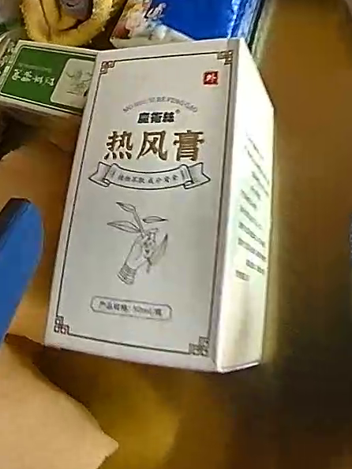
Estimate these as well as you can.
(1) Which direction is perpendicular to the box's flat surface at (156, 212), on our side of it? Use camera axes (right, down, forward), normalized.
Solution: x=-0.33, y=-0.20, z=-0.92
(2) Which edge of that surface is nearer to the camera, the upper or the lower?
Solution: The lower edge.
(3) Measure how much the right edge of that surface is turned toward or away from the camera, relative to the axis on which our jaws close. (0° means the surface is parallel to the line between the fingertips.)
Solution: 18 degrees toward the camera.
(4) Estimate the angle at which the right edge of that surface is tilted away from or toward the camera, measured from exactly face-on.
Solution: 22 degrees toward the camera.
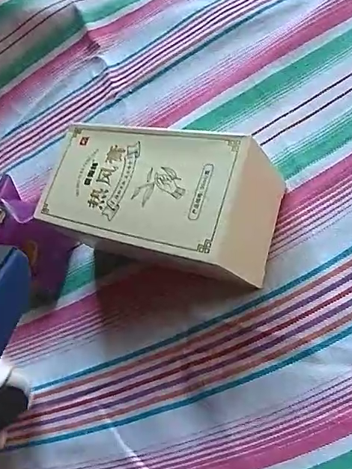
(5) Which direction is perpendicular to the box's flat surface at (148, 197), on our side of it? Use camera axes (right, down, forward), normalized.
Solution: x=-0.45, y=-0.29, z=-0.85
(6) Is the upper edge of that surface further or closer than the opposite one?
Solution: Further.
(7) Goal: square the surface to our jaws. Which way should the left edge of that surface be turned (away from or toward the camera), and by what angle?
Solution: Turn it 25 degrees toward the camera.
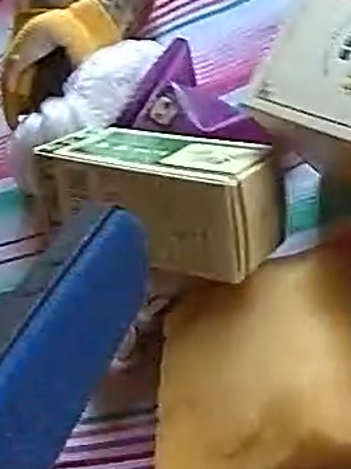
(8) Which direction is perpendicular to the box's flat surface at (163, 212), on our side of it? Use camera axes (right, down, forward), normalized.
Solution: x=-0.54, y=0.37, z=-0.75
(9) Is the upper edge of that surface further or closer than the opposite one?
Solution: Closer.
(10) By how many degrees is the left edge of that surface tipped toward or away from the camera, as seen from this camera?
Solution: 36 degrees away from the camera.
